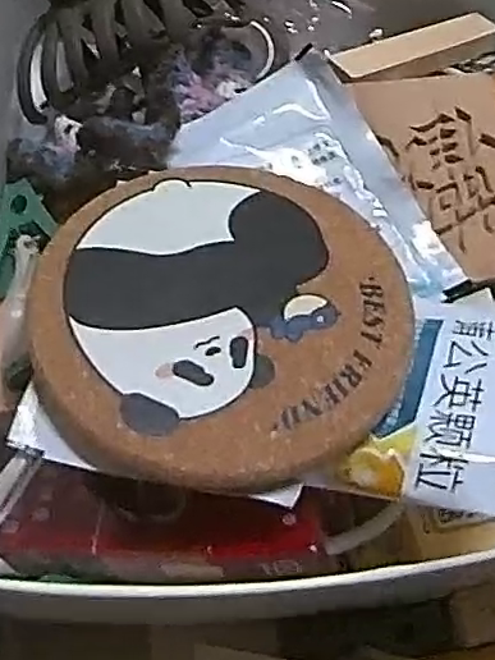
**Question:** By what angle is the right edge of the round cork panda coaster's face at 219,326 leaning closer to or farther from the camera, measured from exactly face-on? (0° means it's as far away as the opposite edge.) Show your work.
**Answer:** Normal (right, down, forward): x=0.08, y=-0.53, z=-0.84
Result: farther from the camera by 4°

